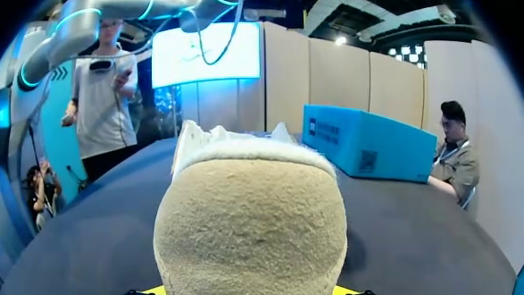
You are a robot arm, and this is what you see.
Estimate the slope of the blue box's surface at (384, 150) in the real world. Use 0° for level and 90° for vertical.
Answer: 90°
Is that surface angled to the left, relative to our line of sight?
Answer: no
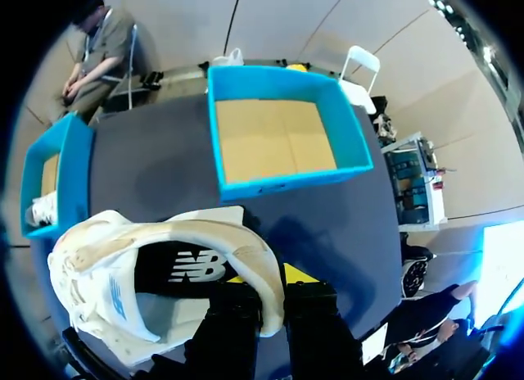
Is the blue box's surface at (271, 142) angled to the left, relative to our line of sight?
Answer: no
